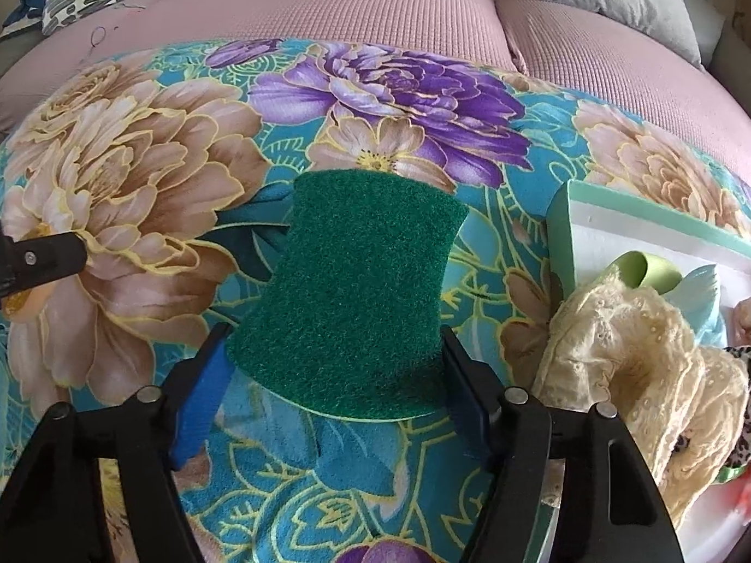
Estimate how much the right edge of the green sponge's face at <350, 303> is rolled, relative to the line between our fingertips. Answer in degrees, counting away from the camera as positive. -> -4
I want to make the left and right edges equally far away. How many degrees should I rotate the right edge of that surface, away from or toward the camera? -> 0 degrees
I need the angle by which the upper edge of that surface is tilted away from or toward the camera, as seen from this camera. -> Away by 20 degrees
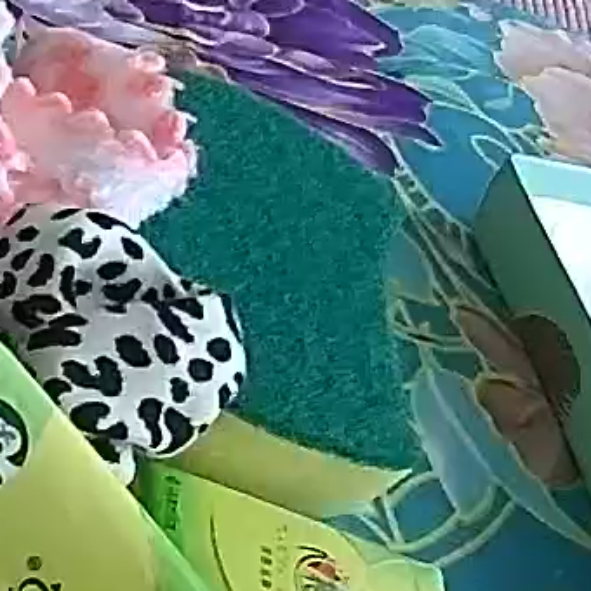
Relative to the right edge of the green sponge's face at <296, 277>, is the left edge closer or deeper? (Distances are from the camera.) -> Closer
